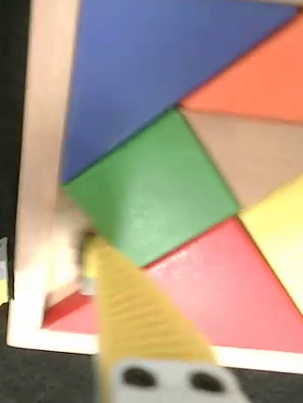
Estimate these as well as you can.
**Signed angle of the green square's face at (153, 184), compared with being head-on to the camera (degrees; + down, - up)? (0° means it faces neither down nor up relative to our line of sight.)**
25

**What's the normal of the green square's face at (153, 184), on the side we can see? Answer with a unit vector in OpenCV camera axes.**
[0.21, 0.46, -0.86]

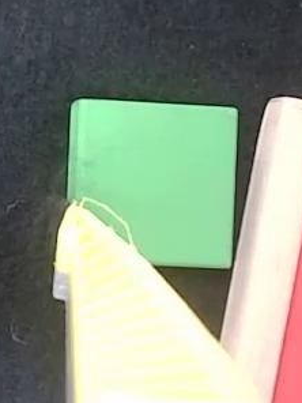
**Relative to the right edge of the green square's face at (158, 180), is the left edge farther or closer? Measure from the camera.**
Closer.

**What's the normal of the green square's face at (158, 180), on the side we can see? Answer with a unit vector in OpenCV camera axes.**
[0.31, 0.06, -0.95]

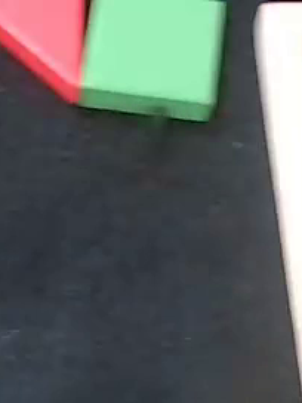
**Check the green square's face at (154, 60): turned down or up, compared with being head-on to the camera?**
Up.

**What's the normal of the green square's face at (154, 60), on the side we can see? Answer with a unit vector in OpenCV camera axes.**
[0.12, -0.47, -0.87]

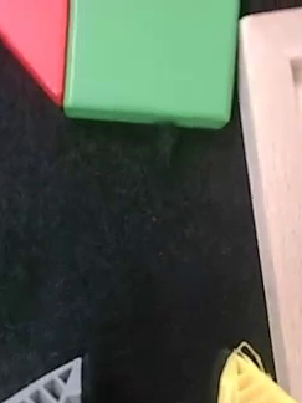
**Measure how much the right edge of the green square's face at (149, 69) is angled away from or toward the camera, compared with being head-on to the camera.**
6 degrees away.

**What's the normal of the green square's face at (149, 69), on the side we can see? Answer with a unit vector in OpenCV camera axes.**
[0.11, -0.05, -0.99]

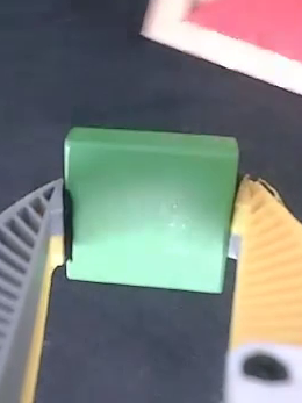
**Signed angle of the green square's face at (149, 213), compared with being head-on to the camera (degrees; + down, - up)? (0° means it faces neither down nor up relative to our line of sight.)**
29

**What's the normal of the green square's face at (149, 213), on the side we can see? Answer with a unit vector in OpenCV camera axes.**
[-0.09, 0.47, -0.88]

